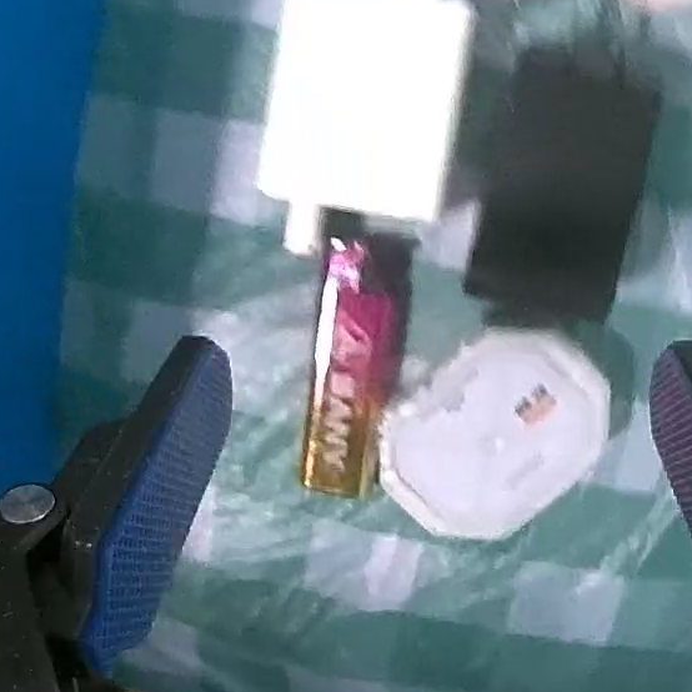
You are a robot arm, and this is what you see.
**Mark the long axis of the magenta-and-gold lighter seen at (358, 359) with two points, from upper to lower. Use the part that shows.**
(381, 221) and (337, 495)

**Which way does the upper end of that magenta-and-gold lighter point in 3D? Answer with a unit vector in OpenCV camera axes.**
(0.16, -0.96, -0.23)

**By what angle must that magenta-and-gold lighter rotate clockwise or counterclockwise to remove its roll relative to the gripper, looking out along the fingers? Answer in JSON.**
{"turn": "CCW", "degrees": 10}

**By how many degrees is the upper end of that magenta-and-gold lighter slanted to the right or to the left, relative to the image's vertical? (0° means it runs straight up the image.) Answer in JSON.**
{"direction": "right", "degrees": 9}

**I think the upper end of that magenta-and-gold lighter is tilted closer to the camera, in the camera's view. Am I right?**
yep

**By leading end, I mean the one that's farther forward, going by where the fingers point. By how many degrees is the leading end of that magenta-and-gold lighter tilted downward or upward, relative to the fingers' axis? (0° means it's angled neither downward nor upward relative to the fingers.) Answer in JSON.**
{"direction": "up", "degrees": 73}

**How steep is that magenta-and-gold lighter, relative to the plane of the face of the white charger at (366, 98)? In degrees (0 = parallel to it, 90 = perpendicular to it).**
2°

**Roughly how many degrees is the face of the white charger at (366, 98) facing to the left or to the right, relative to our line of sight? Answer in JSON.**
{"direction": "left", "degrees": 10}

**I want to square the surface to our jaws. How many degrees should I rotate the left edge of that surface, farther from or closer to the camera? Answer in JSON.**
{"turn": "closer", "degrees": 5}

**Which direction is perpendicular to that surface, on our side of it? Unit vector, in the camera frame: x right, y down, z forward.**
(-0.20, 0.23, -0.95)

